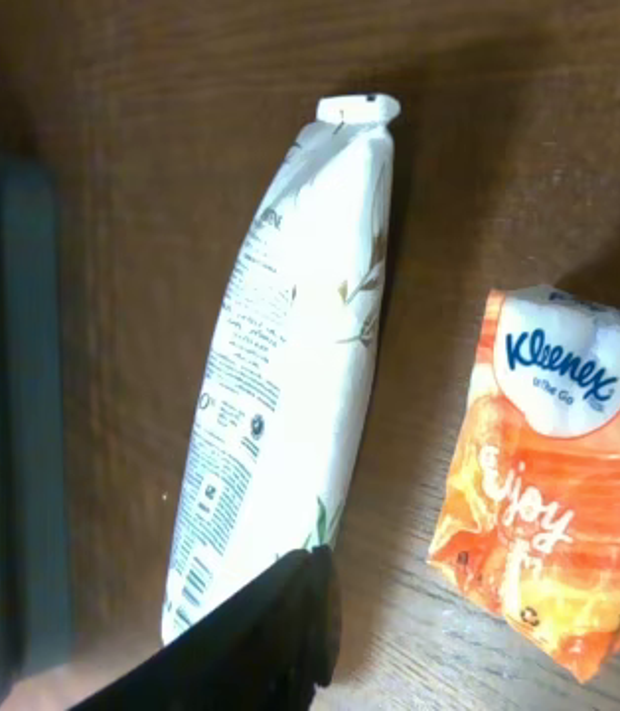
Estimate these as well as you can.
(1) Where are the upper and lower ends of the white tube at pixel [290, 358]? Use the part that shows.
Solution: [366, 88] and [209, 648]
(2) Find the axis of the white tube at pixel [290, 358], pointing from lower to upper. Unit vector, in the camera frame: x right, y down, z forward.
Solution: x=0.25, y=-0.90, z=-0.35
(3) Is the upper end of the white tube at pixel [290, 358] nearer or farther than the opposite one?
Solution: Nearer.
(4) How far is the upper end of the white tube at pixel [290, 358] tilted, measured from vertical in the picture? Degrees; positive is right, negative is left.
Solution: 16
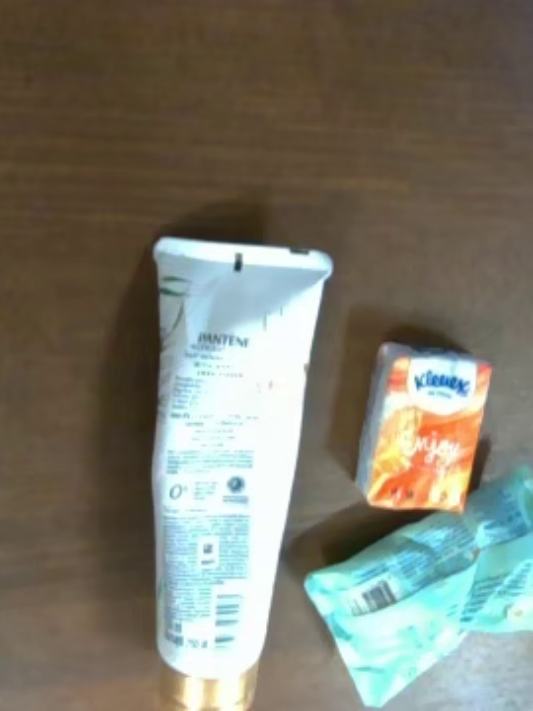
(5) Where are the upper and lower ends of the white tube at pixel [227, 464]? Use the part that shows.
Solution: [244, 244] and [209, 709]
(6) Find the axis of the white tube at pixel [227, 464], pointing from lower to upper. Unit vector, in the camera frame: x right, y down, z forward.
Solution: x=0.08, y=-0.99, z=-0.11
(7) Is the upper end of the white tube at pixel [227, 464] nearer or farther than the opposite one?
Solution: Nearer.
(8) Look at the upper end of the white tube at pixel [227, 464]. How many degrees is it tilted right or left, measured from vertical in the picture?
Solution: Right by 4°.
